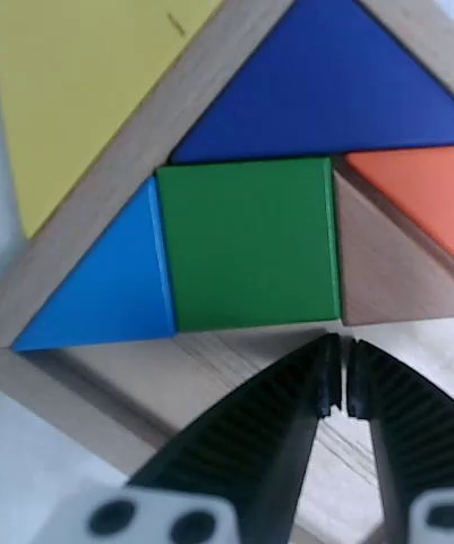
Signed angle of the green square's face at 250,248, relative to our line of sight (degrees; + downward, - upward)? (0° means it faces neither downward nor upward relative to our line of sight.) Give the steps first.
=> Normal (right, down, forward): x=-0.19, y=0.18, z=-0.97
Result: 8
